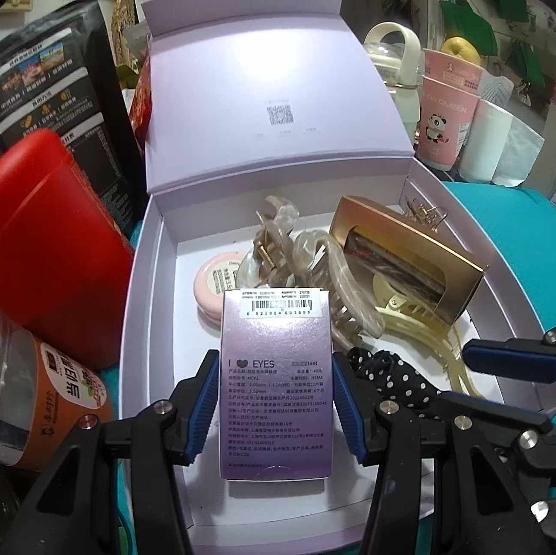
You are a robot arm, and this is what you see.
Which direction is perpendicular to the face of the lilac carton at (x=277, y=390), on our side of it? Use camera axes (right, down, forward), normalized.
x=0.01, y=-0.50, z=-0.87
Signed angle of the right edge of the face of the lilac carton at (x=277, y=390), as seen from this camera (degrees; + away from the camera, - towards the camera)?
1
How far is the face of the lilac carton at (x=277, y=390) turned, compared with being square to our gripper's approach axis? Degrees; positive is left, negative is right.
2
